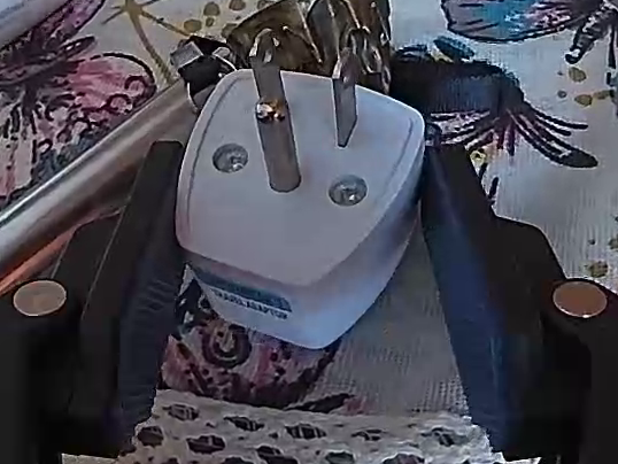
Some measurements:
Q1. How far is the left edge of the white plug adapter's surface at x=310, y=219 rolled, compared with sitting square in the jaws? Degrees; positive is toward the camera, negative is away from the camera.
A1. -6

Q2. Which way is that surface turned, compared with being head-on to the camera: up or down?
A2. Up.

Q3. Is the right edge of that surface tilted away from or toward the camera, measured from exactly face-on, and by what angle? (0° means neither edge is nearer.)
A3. Toward the camera by 6°.

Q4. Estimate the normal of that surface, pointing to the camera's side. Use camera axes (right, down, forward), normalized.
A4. x=-0.09, y=-0.40, z=-0.91

